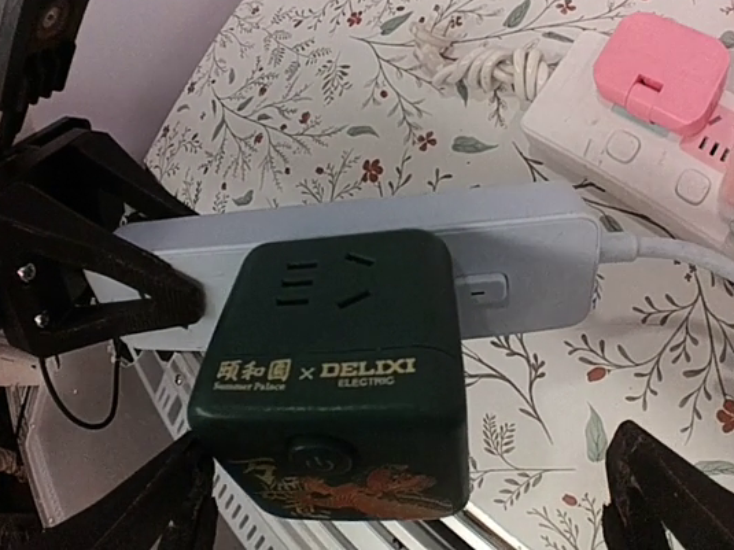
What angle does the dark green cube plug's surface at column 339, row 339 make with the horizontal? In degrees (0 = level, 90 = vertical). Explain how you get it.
Normal (right, down, forward): x=-0.17, y=-0.76, z=-0.63
Up: x=-0.56, y=-0.19, z=-0.81
Result: 42°

